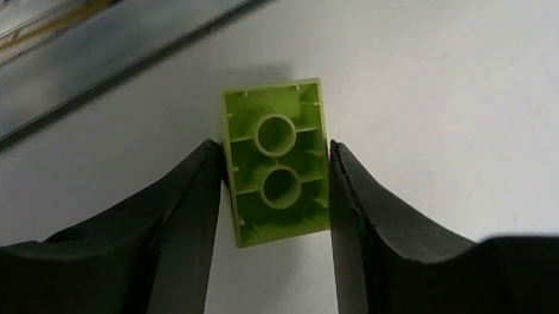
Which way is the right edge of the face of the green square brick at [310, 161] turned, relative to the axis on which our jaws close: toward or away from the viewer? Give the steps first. Normal (right, down, forward): (0.15, 0.11, -0.98)
Line between the fingertips: (1.00, 0.01, -0.03)
Result: away
